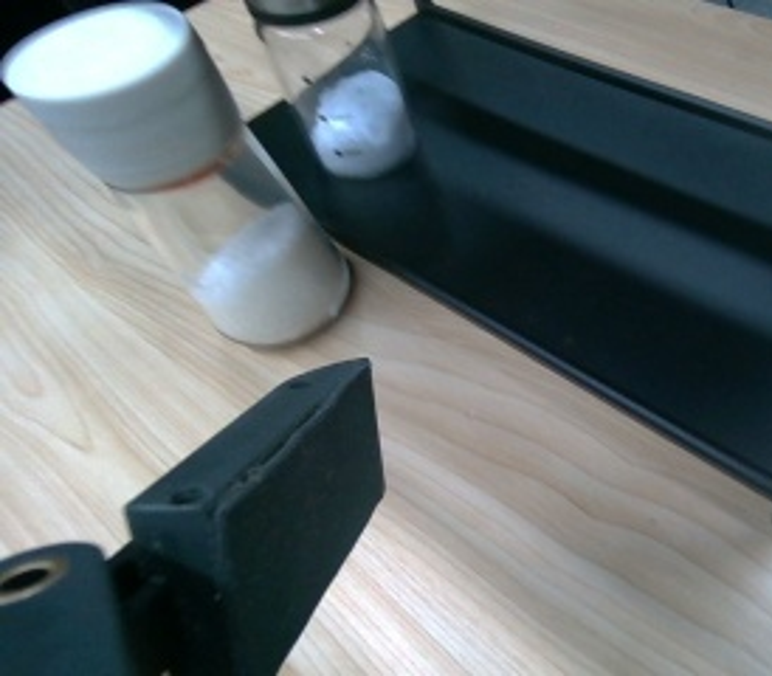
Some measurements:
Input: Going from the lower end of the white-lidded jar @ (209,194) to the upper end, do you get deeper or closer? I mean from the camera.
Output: closer
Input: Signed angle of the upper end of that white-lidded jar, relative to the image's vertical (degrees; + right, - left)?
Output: -37
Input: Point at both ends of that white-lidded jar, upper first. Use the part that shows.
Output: (73,16) and (311,332)
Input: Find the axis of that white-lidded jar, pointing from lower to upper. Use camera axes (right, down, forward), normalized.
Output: (-0.32, -0.58, -0.75)
